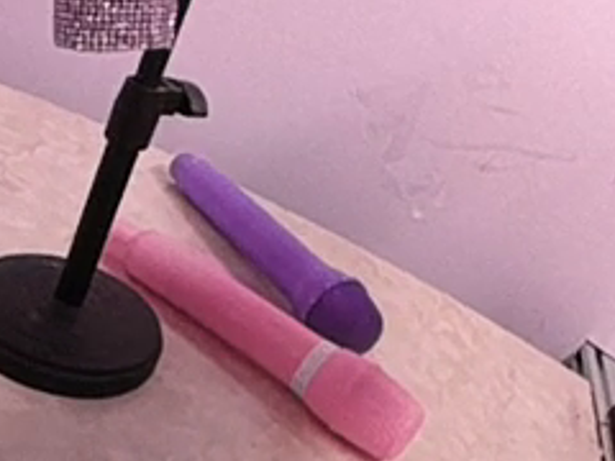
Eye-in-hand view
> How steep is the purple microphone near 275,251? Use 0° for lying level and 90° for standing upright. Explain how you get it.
Ends: right 372,347; left 175,160
Axis, left to right (right, down, forward): [0.53, 0.48, -0.71]
Up: [0.42, -0.83, -0.36]
Result: 5 deg
